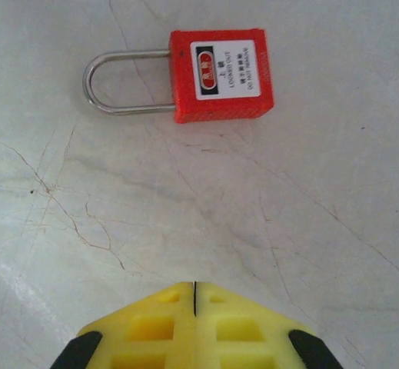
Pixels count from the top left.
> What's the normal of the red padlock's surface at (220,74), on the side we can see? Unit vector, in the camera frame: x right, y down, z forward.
(0.17, -0.05, -0.98)
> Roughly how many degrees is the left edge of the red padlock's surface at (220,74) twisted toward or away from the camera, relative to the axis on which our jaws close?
9 deg toward
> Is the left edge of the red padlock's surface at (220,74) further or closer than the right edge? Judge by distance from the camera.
closer
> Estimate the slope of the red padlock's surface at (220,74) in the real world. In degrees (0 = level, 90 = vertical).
0 deg
